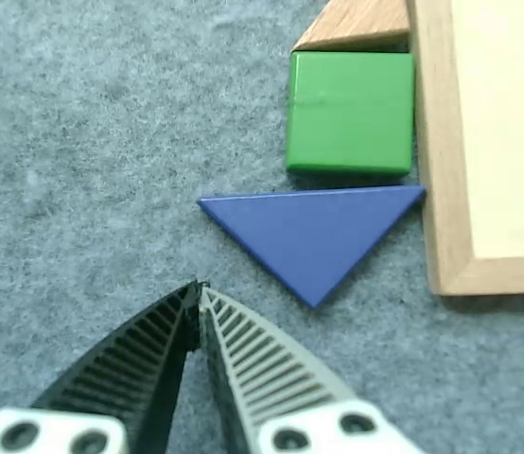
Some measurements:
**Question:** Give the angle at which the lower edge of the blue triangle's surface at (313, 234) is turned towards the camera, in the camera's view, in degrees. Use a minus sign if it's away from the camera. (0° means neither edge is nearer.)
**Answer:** 2

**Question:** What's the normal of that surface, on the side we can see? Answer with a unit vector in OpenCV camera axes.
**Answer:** (0.00, -0.05, -1.00)

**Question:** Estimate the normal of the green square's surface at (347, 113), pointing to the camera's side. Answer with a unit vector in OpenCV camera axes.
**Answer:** (0.02, -0.05, -1.00)

